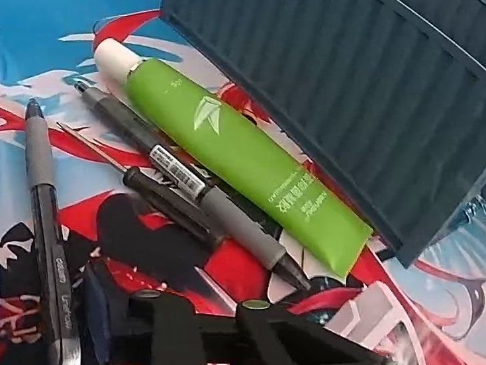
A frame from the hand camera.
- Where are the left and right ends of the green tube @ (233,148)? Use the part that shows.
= (97,45) and (361,257)
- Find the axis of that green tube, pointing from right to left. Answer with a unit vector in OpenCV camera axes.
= x=-0.77, y=-0.62, z=0.15
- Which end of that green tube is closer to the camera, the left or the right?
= the right end
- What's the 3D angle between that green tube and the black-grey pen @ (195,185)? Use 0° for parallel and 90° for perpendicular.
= 8°
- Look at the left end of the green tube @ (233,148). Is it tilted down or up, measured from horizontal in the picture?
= up
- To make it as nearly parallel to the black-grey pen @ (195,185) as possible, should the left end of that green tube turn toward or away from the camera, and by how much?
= turn it away from the camera by 8°
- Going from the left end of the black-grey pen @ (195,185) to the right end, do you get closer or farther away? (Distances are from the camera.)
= closer
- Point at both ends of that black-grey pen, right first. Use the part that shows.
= (308,292) and (77,81)
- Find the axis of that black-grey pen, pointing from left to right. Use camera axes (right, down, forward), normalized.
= x=0.73, y=0.62, z=-0.29
